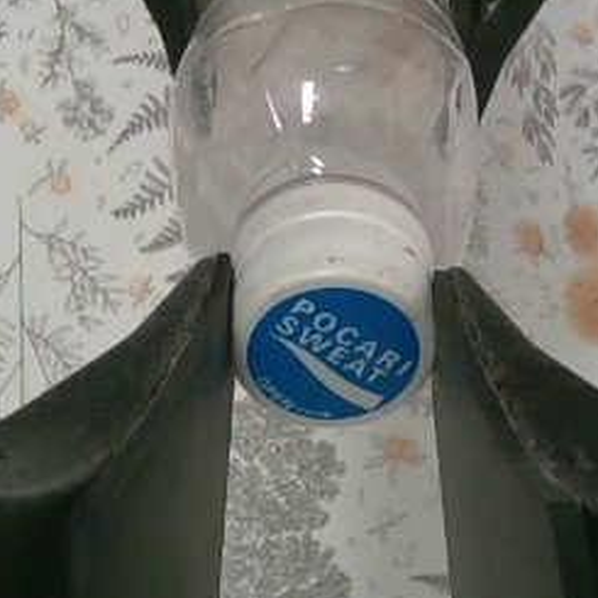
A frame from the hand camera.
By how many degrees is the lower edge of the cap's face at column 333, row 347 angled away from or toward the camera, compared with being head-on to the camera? away by 36 deg
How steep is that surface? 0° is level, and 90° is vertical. 46 deg
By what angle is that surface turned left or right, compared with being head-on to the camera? right by 2 deg
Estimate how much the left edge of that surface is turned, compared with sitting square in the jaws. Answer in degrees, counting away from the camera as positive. -3
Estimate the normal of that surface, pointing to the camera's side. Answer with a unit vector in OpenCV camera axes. x=0.00, y=0.55, z=-0.84
